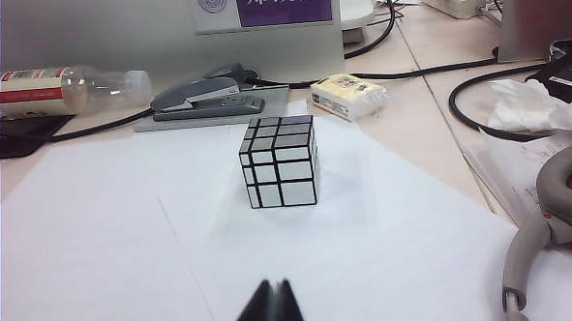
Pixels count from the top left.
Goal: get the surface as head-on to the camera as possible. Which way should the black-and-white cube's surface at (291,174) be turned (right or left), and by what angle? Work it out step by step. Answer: Normal (right, down, forward): (-0.10, 0.54, -0.84)
Result: turn it 6° right
